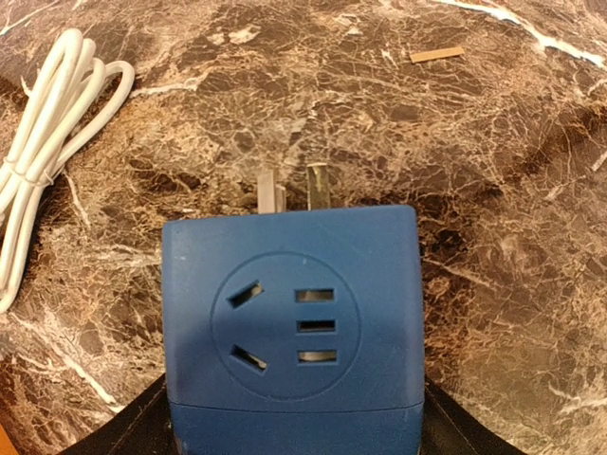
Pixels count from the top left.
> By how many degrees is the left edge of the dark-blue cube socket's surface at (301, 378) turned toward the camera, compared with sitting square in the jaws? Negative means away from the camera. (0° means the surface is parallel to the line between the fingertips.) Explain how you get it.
Normal (right, down, forward): [-0.08, -0.12, -0.99]
Line between the fingertips: [1.00, -0.01, 0.02]
Result: -6
